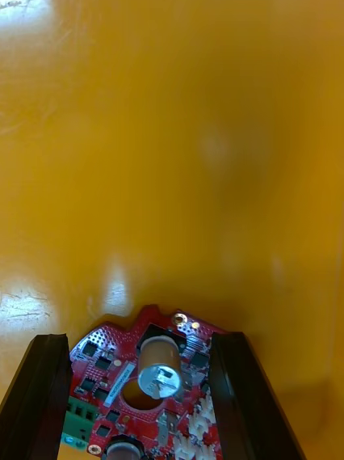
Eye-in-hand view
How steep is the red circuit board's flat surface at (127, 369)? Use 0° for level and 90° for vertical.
7°
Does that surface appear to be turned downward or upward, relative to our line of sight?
down
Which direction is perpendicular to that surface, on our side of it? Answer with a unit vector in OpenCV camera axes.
[0.09, 0.39, -0.92]
